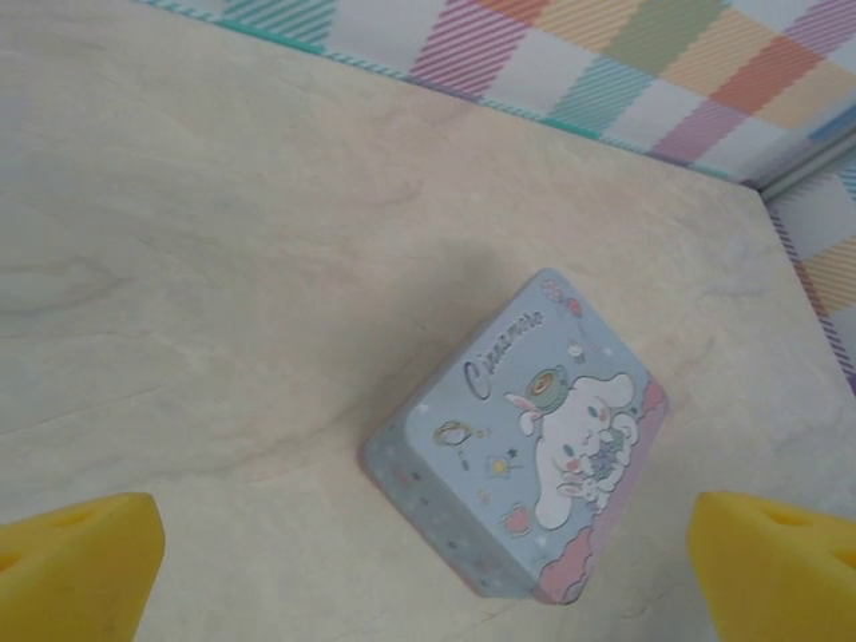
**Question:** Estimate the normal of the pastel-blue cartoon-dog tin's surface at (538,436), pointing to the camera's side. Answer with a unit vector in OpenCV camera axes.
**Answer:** [0.46, -0.41, -0.79]

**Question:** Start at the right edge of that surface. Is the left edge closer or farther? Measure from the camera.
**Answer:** Closer

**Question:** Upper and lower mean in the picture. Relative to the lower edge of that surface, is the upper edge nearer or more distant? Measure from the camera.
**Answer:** More distant

